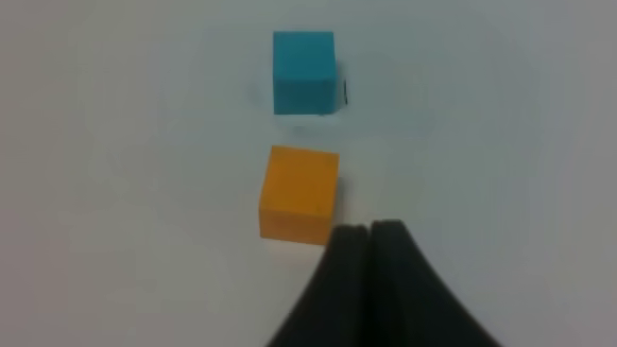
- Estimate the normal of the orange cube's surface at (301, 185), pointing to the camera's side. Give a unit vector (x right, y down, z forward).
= x=-0.01, y=-0.49, z=-0.87
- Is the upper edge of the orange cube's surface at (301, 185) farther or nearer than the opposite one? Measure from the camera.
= Farther.
